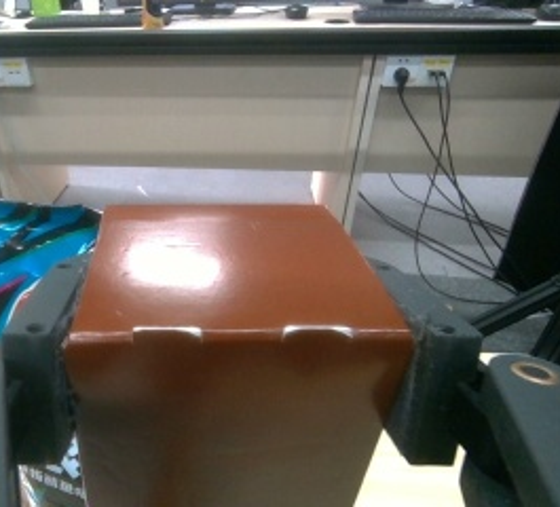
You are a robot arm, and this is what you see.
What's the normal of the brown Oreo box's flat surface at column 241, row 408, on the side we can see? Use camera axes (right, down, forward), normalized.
[0.22, 0.49, -0.85]
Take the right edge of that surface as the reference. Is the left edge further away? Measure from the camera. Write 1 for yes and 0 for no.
0
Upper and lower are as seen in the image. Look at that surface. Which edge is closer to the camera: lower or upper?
The upper edge.
